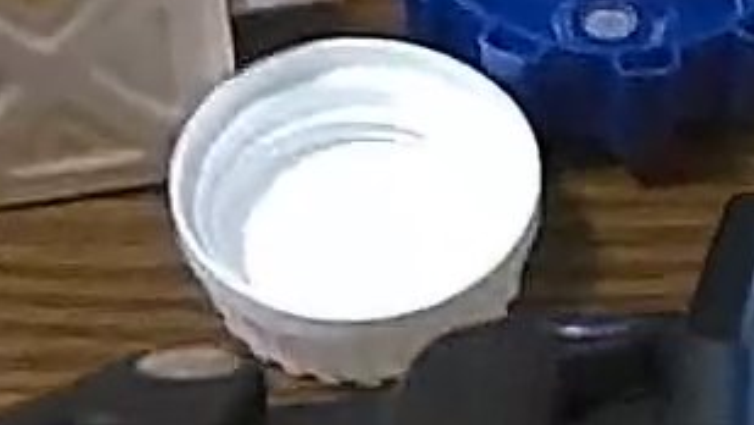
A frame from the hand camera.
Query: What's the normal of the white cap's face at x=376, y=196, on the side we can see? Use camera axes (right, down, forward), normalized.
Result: (-0.09, -0.58, -0.81)
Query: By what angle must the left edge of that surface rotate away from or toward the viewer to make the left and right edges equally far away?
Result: Turn it 6 deg toward the viewer.
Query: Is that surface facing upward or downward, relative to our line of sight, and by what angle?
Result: 36 deg up.
